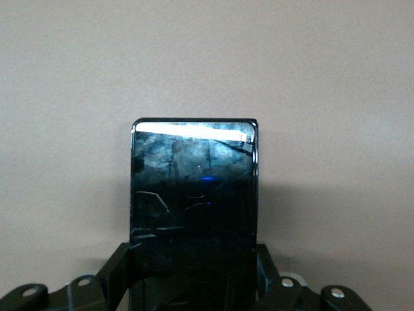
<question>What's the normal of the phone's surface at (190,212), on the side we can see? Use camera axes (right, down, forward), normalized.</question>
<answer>[-0.01, -0.04, -1.00]</answer>
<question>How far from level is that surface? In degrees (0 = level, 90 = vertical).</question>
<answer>4°</answer>
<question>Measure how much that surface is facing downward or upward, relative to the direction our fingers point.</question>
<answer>6° up</answer>
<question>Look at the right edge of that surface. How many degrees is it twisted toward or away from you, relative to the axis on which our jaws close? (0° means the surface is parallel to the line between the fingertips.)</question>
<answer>0°</answer>
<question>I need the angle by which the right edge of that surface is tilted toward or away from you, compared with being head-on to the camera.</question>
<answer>4° toward</answer>
